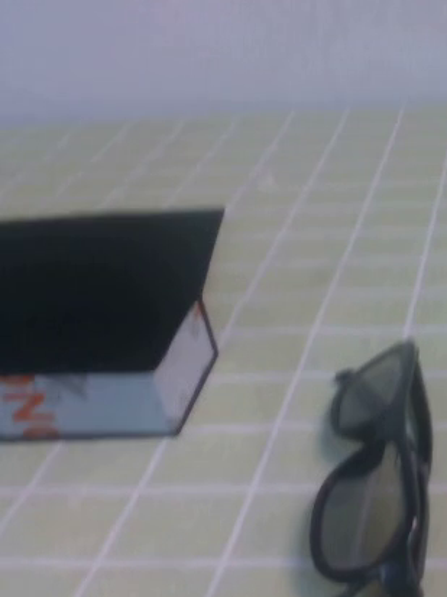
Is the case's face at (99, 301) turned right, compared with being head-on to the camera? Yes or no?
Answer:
no
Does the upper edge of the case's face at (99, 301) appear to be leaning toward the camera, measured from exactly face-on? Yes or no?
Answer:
no
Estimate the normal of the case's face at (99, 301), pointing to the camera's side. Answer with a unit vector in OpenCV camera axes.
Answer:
x=-0.27, y=-0.75, z=-0.61
